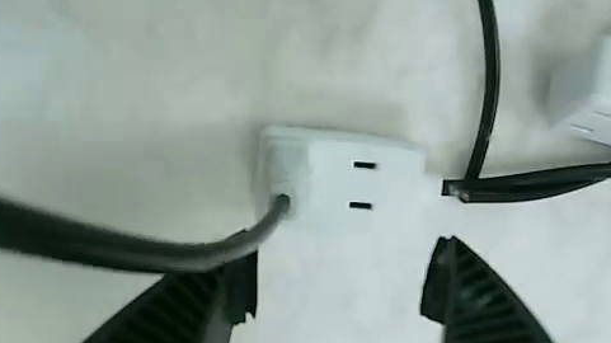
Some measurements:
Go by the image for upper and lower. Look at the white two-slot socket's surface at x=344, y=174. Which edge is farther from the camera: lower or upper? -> The lower edge
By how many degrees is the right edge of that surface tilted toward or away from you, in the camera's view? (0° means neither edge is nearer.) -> 7° away from me
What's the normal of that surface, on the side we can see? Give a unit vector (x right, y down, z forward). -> [0.06, 0.16, -0.98]
